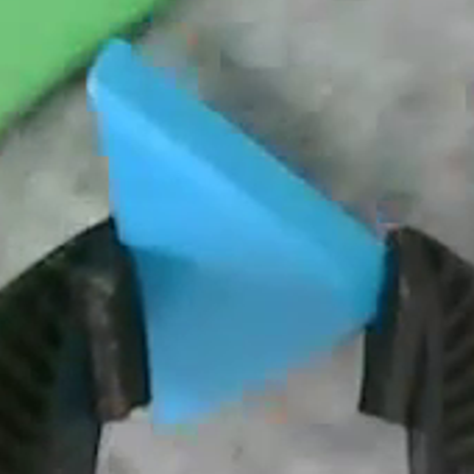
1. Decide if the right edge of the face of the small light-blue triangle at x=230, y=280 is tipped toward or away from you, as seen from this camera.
toward
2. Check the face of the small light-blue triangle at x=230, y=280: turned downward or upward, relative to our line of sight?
down
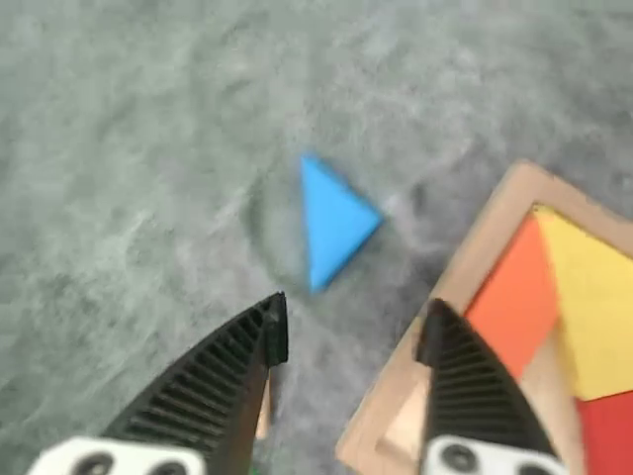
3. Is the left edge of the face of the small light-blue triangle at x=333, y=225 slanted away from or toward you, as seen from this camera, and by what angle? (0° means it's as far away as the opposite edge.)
3 degrees away
